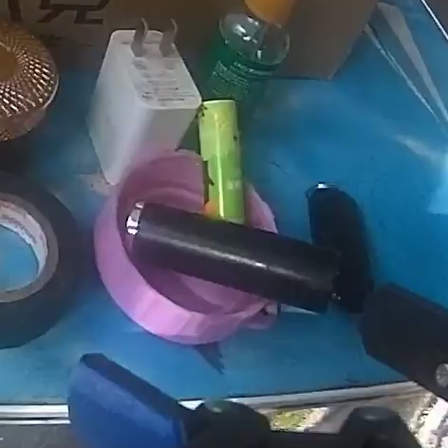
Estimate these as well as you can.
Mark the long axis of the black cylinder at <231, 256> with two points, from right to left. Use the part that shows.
<335, 285> and <125, 228>
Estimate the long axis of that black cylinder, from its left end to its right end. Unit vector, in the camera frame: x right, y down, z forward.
x=0.97, y=0.25, z=-0.05
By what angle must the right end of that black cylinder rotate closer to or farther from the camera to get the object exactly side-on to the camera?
turn it farther from the camera by 2 degrees
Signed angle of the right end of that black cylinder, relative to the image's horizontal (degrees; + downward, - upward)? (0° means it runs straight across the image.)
15
